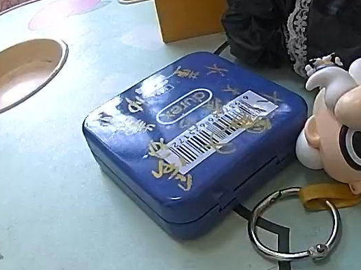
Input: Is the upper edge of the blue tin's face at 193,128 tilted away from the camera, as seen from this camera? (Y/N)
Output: Y
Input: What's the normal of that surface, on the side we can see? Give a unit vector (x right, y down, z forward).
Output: (-0.18, -0.72, -0.67)
